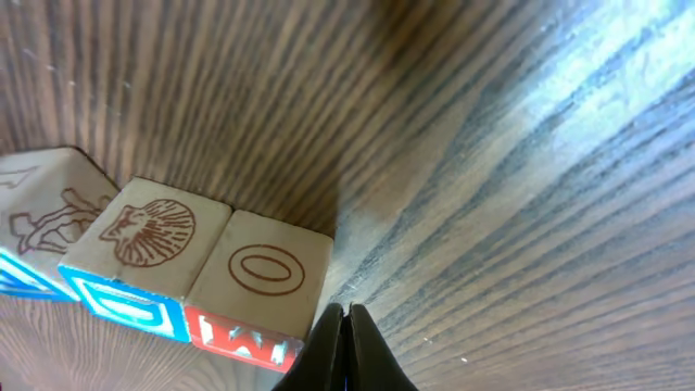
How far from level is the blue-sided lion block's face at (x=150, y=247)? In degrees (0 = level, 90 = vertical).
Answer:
89°.
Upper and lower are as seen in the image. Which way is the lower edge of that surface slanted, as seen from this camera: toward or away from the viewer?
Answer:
Toward the viewer.
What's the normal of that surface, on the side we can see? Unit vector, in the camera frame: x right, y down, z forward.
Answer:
[0.24, -0.63, -0.74]
